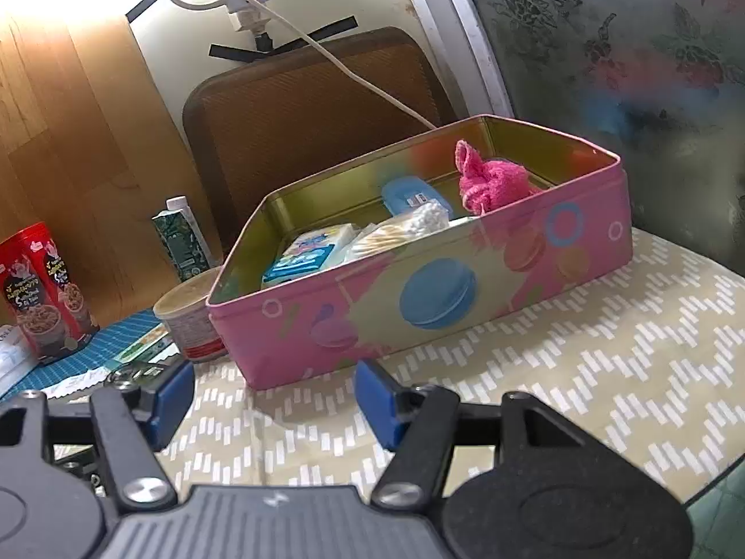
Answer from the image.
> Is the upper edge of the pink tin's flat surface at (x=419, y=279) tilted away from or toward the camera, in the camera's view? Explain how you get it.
Normal (right, down, forward): [0.07, 0.44, -0.89]
Result: Toward.
